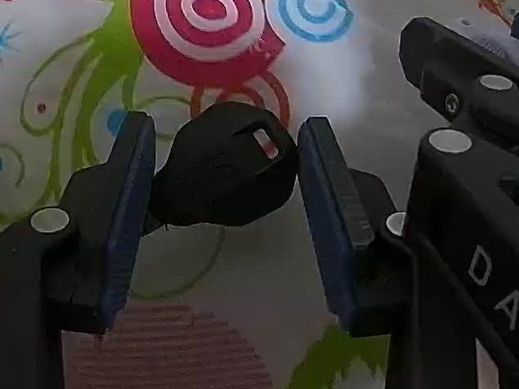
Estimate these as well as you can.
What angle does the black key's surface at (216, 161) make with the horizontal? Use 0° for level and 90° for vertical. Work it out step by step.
Normal (right, down, forward): [0.04, -0.27, -0.96]
Up: [0.10, -0.23, -0.97]
Result: 4°.

